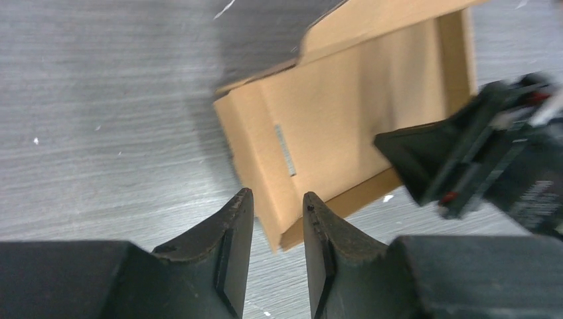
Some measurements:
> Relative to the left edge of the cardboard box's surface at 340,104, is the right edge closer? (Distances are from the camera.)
no
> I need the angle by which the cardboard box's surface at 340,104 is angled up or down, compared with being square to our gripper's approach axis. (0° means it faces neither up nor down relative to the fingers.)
up by 38 degrees
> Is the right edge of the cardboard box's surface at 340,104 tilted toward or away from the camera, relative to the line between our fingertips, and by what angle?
away from the camera by 21 degrees
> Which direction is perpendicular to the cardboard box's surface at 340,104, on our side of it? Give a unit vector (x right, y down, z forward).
x=0.37, y=0.19, z=-0.91
